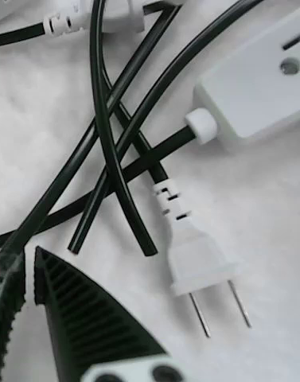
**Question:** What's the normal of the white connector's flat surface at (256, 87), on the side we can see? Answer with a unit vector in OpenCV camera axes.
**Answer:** (-0.06, -0.14, -0.99)

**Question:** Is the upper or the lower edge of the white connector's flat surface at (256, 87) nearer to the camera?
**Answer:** lower

